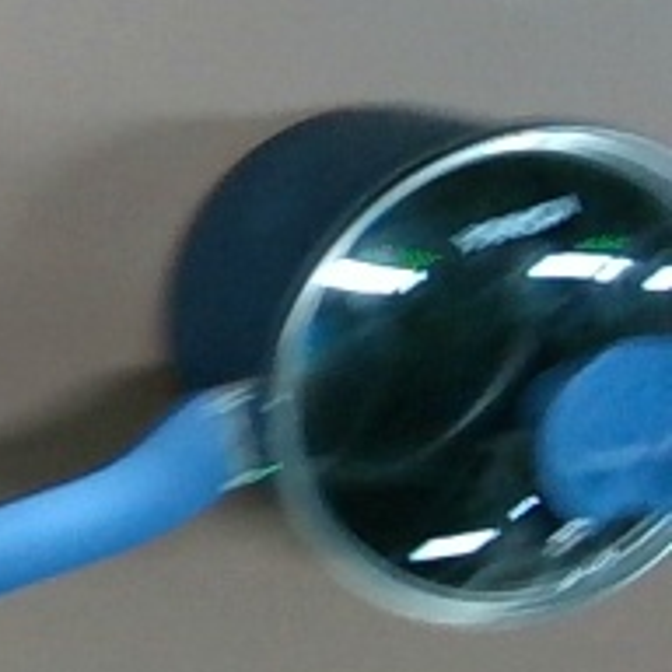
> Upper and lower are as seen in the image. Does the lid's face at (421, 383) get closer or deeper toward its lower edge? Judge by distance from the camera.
deeper
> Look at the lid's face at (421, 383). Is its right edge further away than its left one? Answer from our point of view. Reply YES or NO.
YES
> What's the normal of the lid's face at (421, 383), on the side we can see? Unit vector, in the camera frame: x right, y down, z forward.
(0.52, 0.29, -0.80)
